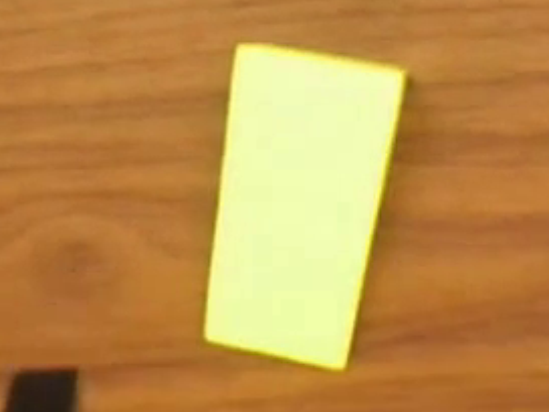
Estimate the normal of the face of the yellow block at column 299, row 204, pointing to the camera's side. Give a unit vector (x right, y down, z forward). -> [-0.19, 0.19, -0.96]
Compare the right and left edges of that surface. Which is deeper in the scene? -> left
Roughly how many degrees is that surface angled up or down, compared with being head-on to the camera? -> down by 11 degrees
